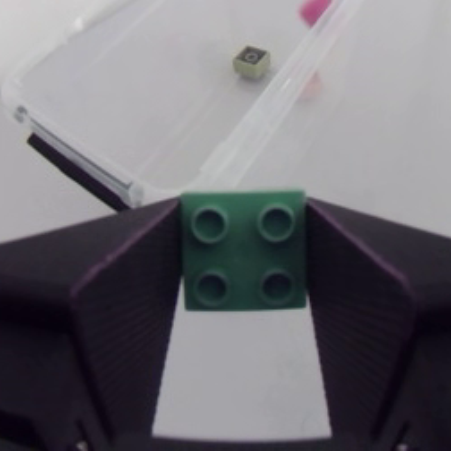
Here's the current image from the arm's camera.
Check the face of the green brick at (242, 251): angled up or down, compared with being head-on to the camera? Down.
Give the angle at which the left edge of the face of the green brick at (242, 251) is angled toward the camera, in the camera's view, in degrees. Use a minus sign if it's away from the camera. -1
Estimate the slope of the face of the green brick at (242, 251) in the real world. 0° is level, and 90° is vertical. 33°.
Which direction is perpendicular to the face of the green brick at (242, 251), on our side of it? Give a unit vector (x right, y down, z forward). x=-0.06, y=0.15, z=-0.99
